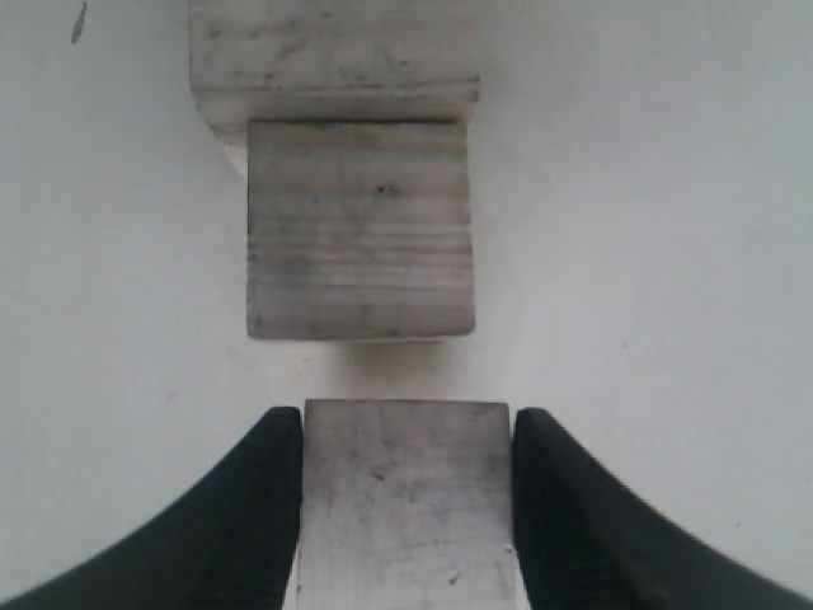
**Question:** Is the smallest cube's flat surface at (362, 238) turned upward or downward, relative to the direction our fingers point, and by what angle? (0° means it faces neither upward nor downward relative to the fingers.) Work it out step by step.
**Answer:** Normal (right, down, forward): x=0.08, y=-0.06, z=-0.99
Fingers: x=-0.01, y=-0.38, z=0.92
Result: 26° up

